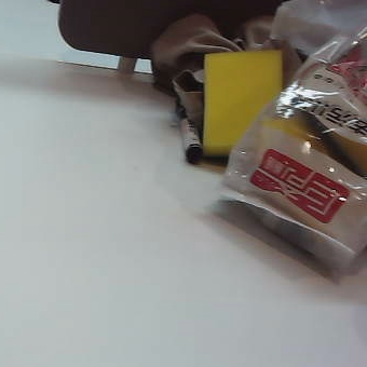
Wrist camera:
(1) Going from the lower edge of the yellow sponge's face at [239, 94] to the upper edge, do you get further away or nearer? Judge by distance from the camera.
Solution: Further away
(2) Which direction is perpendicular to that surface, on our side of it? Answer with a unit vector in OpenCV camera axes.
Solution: (0.05, -0.35, -0.93)
